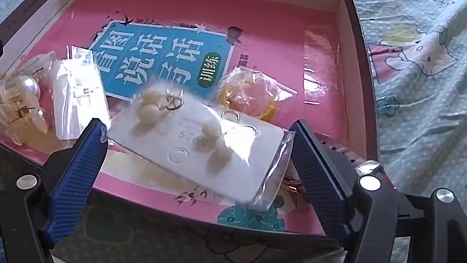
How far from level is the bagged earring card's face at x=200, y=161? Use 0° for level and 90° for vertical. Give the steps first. Normal (right, down, forward): (-0.06, -0.54, -0.84)
Up: (0.03, -0.48, -0.88)
Result: 6°
